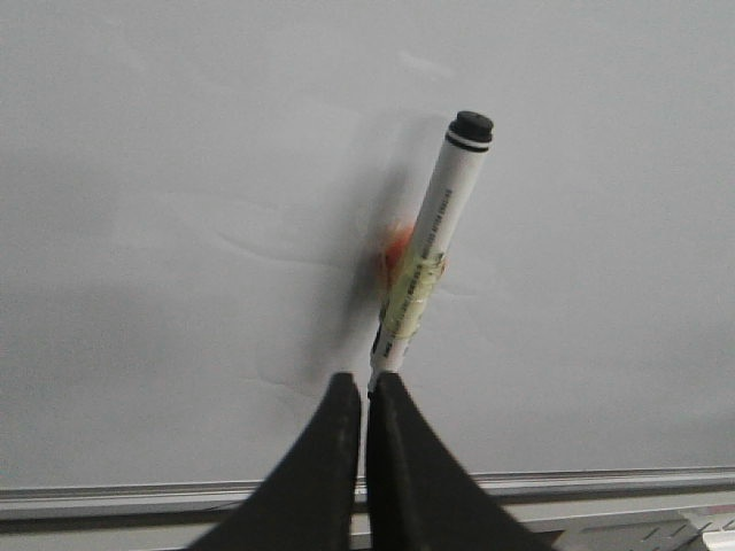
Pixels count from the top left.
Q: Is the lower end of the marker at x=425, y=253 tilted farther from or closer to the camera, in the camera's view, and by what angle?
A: farther by 33 degrees
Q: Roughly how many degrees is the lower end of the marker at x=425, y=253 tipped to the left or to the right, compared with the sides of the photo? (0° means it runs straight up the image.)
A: left by 21 degrees
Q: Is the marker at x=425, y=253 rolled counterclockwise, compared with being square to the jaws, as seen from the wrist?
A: no
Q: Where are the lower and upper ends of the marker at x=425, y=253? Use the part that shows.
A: x=371, y=390 and x=480, y=114
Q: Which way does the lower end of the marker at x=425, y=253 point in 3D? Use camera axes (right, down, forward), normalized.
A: x=-0.26, y=0.78, z=0.57
